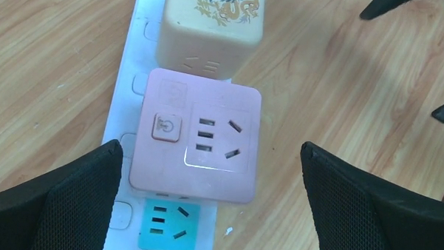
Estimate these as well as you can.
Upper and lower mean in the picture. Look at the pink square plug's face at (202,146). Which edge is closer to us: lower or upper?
the lower edge
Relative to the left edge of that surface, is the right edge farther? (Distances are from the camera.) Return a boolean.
true
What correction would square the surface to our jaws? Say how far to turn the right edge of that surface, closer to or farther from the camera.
turn it closer to the camera by 15 deg
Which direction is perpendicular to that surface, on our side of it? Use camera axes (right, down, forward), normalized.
x=0.29, y=-0.23, z=-0.93
